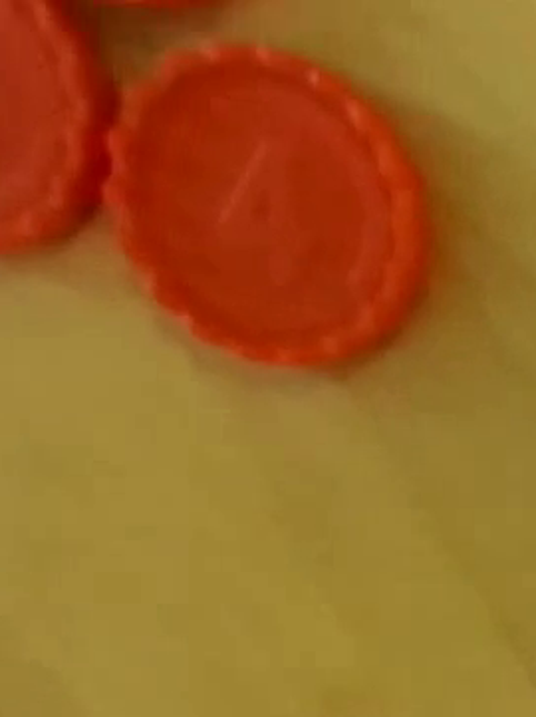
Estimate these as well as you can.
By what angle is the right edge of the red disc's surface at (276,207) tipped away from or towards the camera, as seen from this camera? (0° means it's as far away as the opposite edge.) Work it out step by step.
Normal (right, down, forward): x=-0.51, y=0.06, z=-0.86
Result: towards by 30 degrees
